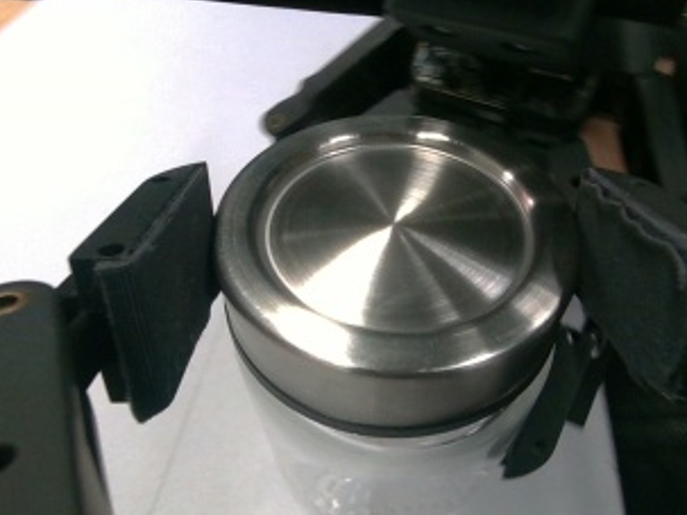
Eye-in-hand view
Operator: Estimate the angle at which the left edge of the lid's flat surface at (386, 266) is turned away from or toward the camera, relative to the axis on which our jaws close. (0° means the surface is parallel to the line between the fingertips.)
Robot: 0°.
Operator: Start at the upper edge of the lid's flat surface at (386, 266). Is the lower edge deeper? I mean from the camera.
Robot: No.
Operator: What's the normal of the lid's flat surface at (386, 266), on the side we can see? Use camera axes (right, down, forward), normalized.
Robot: x=-0.03, y=-0.58, z=-0.81
